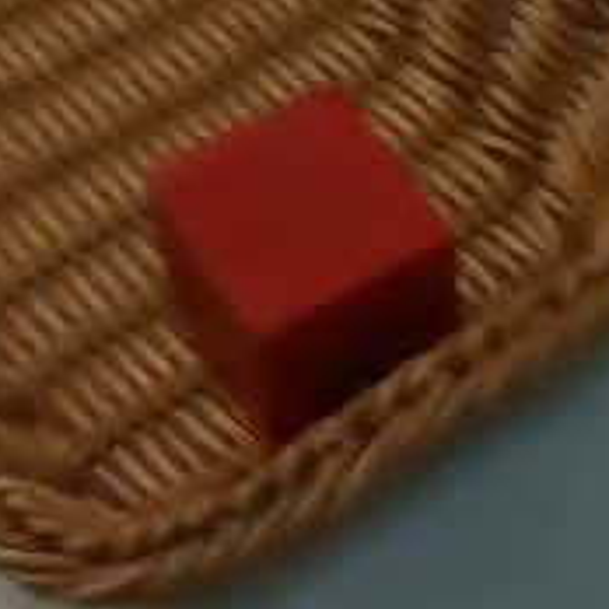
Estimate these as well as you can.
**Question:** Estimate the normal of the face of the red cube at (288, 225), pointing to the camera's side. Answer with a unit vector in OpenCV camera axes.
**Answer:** [-0.06, -0.54, -0.84]

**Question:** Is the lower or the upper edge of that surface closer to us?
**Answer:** Lower.

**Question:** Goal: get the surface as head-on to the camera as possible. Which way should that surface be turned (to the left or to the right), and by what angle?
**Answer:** Turn it 4 deg right.

